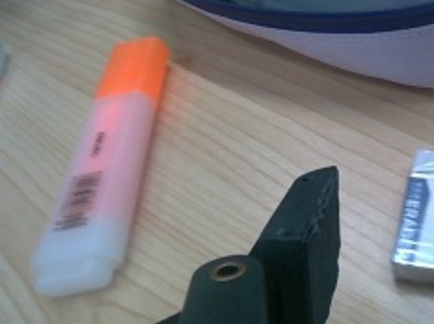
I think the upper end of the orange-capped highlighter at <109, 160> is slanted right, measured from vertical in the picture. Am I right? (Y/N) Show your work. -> Ends: upper <144, 34>; lower <71, 296>
Result: Y
